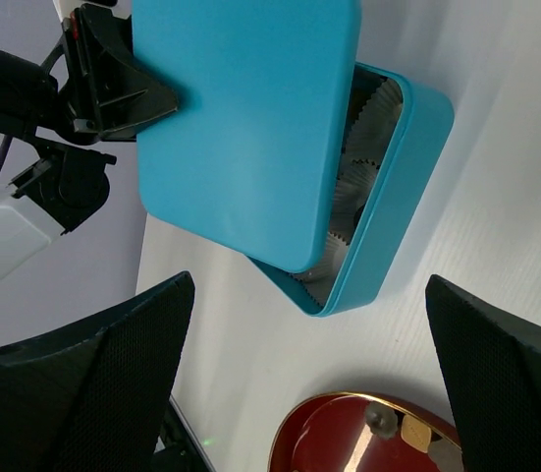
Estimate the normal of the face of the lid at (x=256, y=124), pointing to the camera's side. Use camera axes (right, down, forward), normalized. (-0.58, 0.23, -0.78)
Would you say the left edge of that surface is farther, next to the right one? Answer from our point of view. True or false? True.
